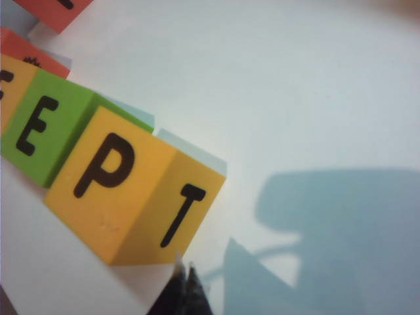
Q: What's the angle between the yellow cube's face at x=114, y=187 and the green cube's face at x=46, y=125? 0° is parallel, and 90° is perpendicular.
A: 0°
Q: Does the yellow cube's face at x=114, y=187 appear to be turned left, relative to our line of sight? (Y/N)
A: Y
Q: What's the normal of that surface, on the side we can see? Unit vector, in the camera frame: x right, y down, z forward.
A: x=-0.41, y=-0.27, z=-0.87
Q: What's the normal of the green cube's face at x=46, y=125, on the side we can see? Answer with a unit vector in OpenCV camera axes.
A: x=-0.41, y=-0.27, z=-0.87
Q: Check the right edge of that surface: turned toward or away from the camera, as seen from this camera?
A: toward
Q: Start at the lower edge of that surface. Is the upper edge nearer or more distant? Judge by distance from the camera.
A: more distant
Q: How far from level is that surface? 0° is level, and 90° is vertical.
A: 1°
